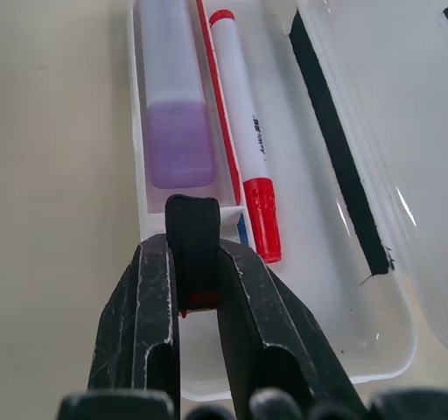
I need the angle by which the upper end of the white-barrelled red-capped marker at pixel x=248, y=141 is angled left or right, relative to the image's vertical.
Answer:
13 deg left
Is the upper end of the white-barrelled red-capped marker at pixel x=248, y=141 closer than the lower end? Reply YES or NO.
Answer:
NO
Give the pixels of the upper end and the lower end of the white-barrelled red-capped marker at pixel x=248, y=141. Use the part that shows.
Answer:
x=218, y=10 and x=275, y=262
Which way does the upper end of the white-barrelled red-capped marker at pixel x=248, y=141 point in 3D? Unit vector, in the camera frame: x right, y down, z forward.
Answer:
[-0.15, -0.91, 0.39]
